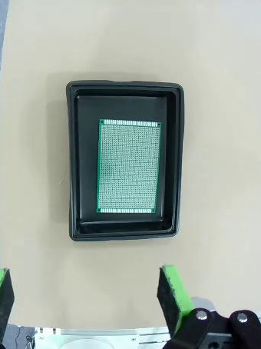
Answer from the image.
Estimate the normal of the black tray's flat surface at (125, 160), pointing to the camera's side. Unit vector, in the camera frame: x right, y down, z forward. x=0.20, y=0.17, z=-0.96
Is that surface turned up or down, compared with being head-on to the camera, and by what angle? 7 deg down
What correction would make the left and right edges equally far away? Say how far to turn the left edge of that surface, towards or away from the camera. turn it 10 deg away from the camera
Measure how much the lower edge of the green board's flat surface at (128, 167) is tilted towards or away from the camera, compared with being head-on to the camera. 9 deg away from the camera
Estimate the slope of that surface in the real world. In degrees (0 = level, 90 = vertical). 0 deg
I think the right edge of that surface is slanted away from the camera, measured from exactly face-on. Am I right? yes
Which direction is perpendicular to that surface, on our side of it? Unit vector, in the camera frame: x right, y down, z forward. x=0.19, y=0.17, z=-0.97
